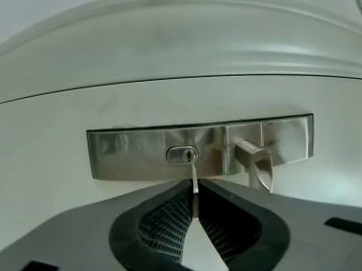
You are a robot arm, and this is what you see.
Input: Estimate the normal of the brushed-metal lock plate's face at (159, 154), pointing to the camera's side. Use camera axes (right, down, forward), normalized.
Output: [-0.04, 0.22, -0.97]
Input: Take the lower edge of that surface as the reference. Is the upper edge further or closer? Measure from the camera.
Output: closer
